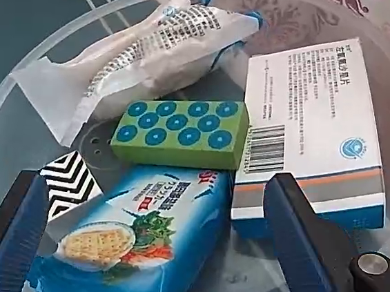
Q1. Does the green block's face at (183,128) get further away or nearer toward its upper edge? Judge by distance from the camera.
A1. further away

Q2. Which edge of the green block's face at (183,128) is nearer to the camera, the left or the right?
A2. right

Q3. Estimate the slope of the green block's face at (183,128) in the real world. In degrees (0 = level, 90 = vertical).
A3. 8 deg

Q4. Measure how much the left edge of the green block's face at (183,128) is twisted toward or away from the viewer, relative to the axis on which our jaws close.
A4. away by 19 deg

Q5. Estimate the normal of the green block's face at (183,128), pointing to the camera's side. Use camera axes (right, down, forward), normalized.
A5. (-0.26, -0.59, -0.76)

